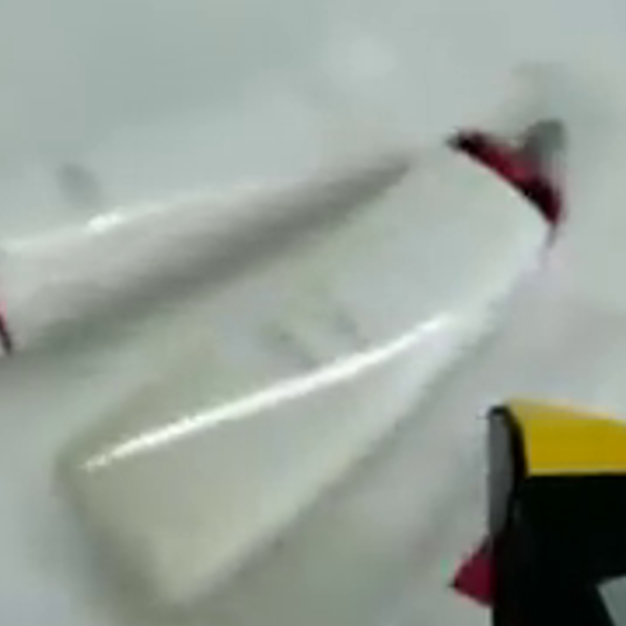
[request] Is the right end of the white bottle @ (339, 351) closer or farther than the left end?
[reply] farther
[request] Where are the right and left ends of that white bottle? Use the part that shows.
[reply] (554, 127) and (100, 546)
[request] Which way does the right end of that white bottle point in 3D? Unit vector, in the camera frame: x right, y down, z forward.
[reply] [0.69, -0.62, 0.37]
